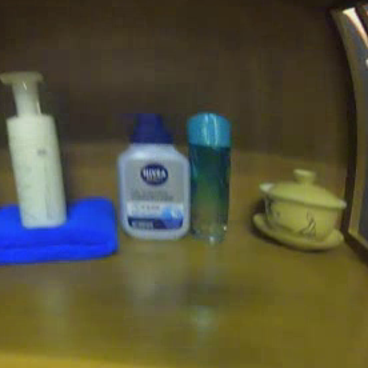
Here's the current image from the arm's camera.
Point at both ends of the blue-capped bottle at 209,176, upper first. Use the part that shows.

208,113 and 206,242

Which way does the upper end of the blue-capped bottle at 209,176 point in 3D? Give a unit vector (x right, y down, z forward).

x=0.04, y=-0.97, z=-0.23

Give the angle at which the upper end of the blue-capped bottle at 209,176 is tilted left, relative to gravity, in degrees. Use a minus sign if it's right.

0

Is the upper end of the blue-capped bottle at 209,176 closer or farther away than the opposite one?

Closer.

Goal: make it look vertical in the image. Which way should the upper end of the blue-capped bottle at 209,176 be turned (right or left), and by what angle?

Turn it 1 degree left.

